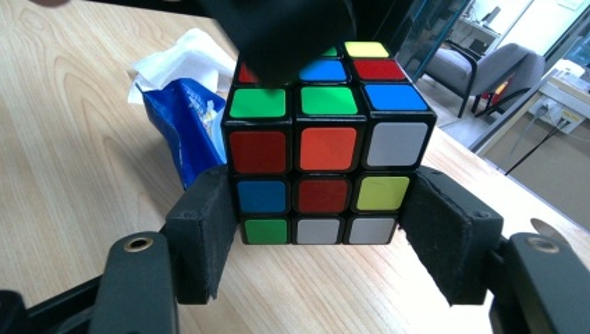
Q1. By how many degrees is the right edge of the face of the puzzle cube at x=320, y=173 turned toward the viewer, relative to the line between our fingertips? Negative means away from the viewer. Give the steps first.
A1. Normal (right, down, forward): x=0.04, y=0.58, z=-0.81
Line between the fingertips: x=1.00, y=0.01, z=0.01
Result: -2

